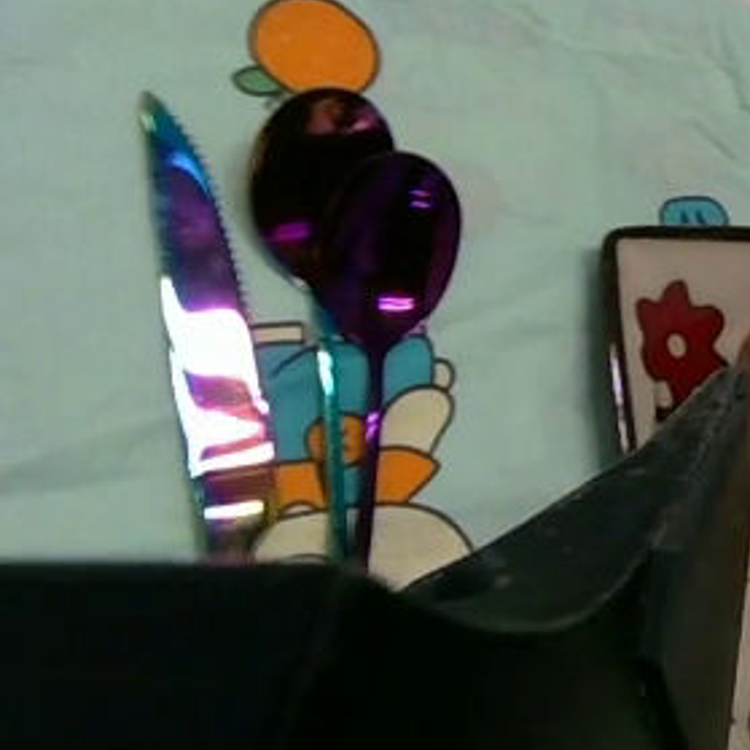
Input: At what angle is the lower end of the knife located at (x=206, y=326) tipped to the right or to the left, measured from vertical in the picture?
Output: to the right by 10 degrees
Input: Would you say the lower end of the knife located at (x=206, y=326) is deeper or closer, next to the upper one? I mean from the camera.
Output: closer
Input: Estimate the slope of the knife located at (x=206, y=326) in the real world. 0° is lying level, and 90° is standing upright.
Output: 1 degree
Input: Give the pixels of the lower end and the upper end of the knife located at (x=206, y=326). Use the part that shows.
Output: (x=246, y=554) and (x=167, y=94)
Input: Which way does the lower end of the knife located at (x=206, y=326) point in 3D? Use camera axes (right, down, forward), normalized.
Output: [0.19, 0.98, -0.10]
